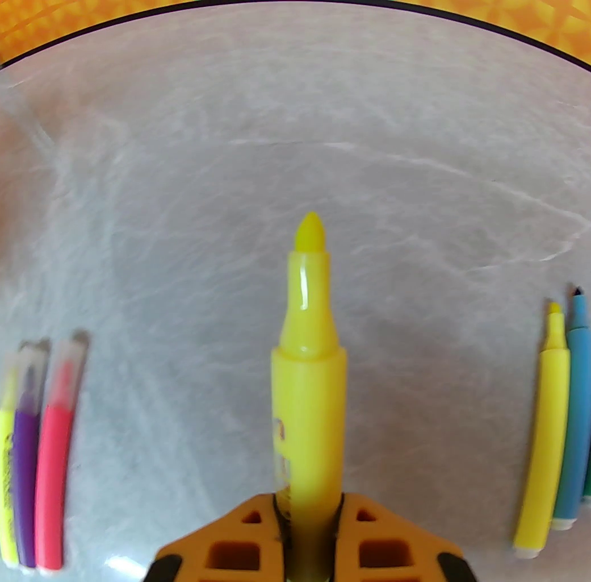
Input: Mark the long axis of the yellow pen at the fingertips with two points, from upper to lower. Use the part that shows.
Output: x=305, y=212 and x=310, y=581
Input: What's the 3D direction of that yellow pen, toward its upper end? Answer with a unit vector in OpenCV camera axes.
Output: [-0.02, -1.00, 0.05]
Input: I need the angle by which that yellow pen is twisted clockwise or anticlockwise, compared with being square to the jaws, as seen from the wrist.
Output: 0 degrees
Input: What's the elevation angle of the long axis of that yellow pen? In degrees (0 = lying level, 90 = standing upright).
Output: 20 degrees
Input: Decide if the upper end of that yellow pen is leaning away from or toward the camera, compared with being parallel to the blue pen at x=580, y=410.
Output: toward
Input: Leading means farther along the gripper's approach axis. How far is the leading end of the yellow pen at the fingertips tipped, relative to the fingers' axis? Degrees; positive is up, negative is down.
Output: 63
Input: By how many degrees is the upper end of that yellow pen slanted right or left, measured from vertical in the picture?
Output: 1 degree left
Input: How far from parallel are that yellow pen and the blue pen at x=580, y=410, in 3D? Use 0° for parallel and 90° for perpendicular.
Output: 25 degrees
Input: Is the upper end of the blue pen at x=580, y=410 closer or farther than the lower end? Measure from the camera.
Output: farther
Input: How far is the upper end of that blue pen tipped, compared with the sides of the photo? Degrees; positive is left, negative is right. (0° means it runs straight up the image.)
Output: -3
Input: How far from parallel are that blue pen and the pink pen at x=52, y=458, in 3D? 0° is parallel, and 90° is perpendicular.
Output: 7 degrees
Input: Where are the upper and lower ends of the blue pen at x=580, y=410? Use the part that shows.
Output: x=576, y=288 and x=563, y=530
